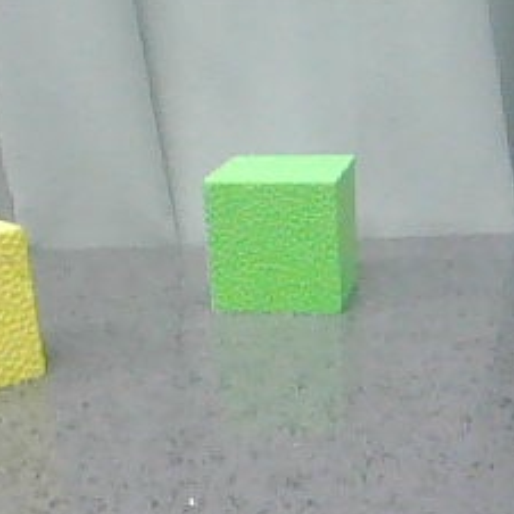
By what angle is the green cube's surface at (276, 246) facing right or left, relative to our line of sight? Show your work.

Normal (right, down, forward): [-0.21, 0.26, -0.94]
Result: 11 degrees left

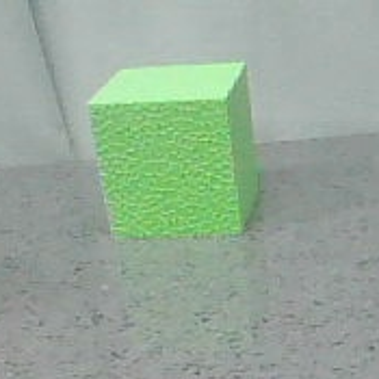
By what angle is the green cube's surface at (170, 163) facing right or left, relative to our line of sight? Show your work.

Normal (right, down, forward): [-0.17, 0.34, -0.93]
Result: 11 degrees left

